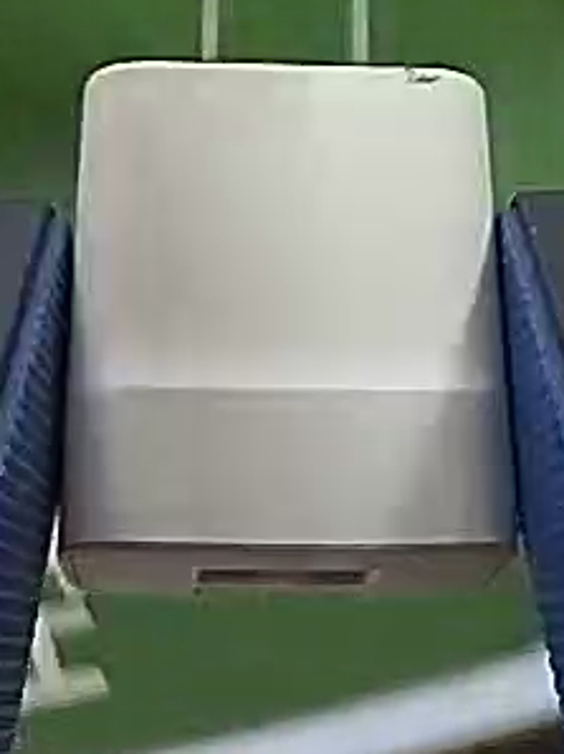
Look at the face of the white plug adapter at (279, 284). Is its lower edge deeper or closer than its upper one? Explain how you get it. Normal (right, down, forward): (0.10, -0.32, -0.94)
Result: closer
